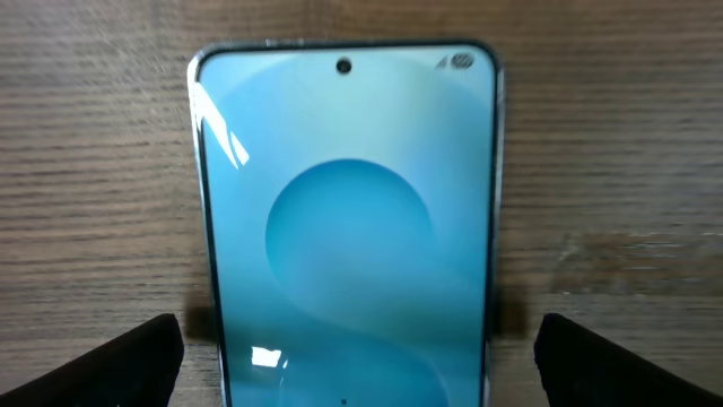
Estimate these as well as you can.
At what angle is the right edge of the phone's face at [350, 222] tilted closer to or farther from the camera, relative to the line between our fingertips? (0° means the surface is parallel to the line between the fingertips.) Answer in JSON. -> {"direction": "farther", "degrees": 1}
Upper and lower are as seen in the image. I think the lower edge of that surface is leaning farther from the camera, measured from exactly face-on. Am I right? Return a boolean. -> true
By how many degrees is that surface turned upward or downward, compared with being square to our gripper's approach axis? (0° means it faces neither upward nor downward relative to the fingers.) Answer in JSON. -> {"direction": "up", "degrees": 16}
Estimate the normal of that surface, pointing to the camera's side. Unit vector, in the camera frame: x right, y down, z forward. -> [0.01, 0.17, -0.98]
